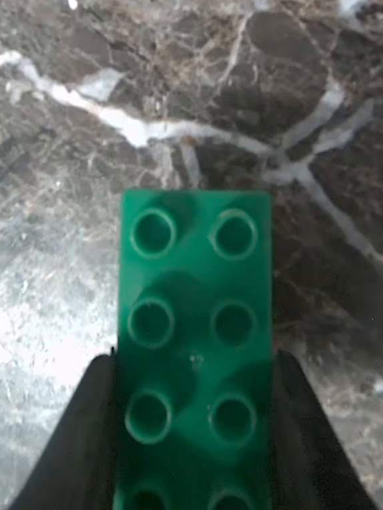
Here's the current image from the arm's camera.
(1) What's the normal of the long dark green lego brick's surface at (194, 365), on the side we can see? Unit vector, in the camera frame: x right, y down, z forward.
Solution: (0.02, 0.01, -1.00)
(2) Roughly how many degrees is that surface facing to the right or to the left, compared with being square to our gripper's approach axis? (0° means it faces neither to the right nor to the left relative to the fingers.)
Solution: 1 degree right.
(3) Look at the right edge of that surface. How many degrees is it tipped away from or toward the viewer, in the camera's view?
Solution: 1 degree away.
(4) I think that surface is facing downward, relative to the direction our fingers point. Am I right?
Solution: No.
